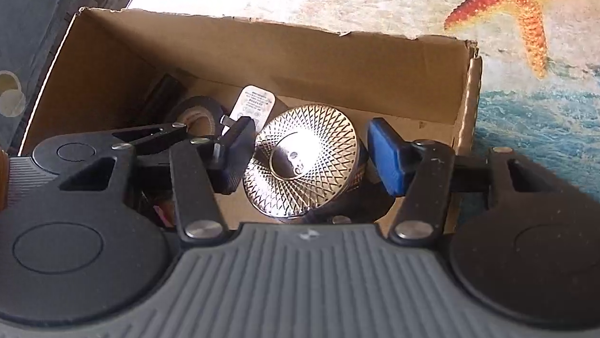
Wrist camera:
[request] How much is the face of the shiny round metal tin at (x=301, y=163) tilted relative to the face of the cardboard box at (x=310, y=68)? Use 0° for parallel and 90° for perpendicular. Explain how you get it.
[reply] Normal (right, down, forward): [-0.43, -0.15, -0.89]
Other normal: [-0.31, 0.95, -0.10]
Result: 86°.
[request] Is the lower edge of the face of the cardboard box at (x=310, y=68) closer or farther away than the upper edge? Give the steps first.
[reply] Normal (right, down, forward): [-0.31, 0.95, -0.10]
Result: Farther away.
